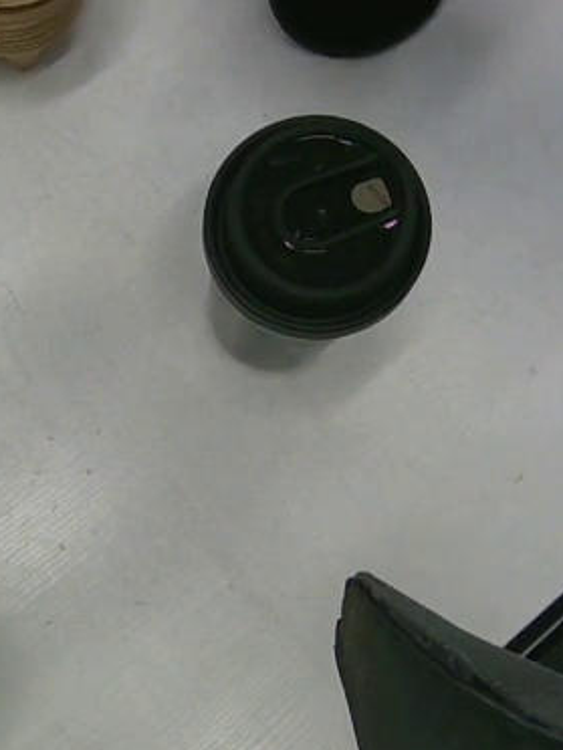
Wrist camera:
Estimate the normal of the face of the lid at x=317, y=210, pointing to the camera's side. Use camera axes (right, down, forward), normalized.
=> (0.18, -0.27, -0.95)
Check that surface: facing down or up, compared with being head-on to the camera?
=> Up
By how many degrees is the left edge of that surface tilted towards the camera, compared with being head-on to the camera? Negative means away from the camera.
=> 13
